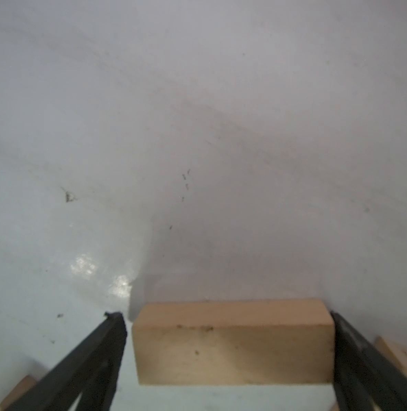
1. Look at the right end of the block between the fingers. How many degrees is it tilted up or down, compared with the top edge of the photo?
0 deg
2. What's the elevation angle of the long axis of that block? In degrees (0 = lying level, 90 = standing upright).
0 deg
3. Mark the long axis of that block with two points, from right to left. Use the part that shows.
(337, 345) and (129, 343)
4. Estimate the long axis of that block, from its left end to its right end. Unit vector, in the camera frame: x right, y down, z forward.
(0.99, -0.03, -0.15)
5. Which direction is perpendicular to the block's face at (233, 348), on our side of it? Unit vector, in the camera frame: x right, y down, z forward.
(-0.13, 0.16, -0.98)
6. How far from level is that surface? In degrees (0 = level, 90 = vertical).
4 deg
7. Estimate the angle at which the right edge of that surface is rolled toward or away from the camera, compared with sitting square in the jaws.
Toward the camera by 3 deg
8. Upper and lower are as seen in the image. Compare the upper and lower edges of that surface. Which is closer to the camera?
The upper edge
